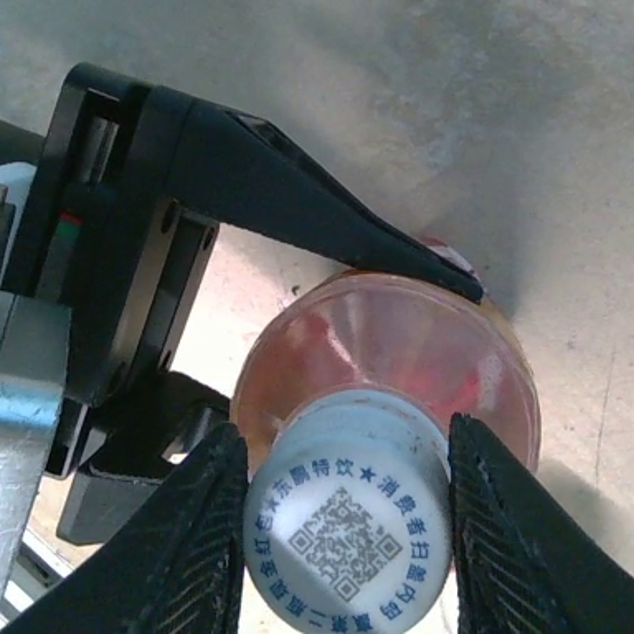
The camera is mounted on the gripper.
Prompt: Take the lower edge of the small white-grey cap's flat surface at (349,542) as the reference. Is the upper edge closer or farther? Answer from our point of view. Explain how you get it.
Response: Normal (right, down, forward): (-0.13, 0.13, -0.98)
Result: Closer

